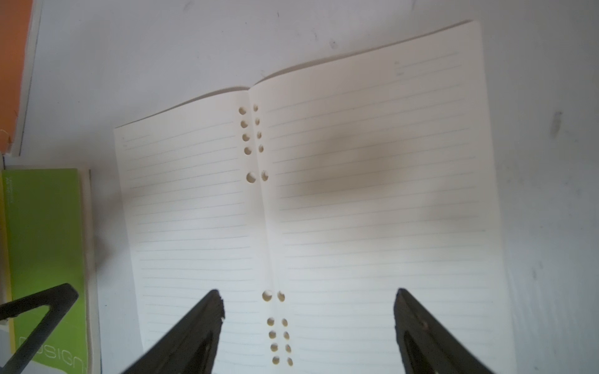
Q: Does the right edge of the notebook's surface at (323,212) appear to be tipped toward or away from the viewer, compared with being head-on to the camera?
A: toward
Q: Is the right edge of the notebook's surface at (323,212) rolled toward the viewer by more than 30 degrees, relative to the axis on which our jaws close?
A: no
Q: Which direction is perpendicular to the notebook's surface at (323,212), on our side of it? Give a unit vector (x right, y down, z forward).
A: (-0.26, 0.05, -0.97)
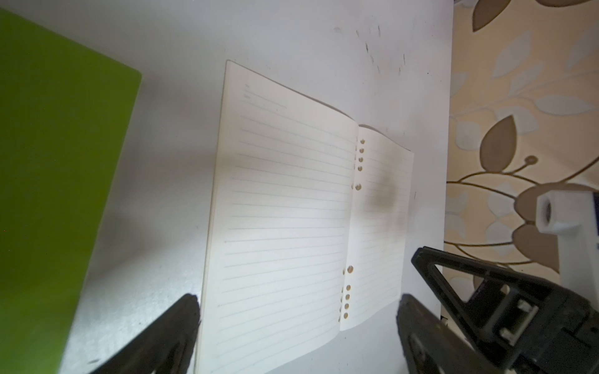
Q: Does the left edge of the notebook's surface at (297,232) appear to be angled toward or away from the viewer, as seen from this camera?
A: toward
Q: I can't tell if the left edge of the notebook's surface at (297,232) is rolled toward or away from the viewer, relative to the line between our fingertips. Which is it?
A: toward
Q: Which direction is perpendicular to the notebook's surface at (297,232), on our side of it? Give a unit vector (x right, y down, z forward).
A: (0.65, 0.06, -0.76)
